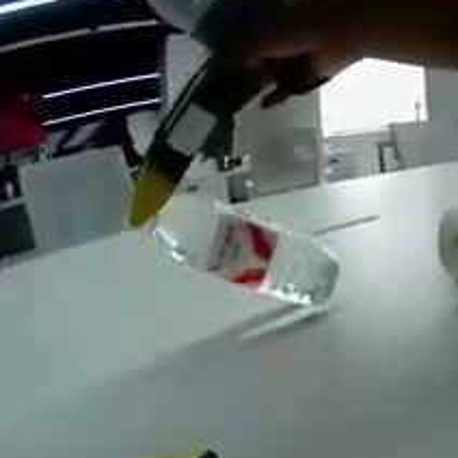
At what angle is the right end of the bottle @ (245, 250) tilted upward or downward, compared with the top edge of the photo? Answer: Downward by 20 degrees
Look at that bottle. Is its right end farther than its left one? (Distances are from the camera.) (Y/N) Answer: Y
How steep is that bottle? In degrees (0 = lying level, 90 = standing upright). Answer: 32 degrees
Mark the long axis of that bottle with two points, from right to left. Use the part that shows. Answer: (336, 282) and (156, 216)
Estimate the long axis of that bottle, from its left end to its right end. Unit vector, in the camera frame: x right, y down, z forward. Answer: [0.90, 0.33, 0.27]
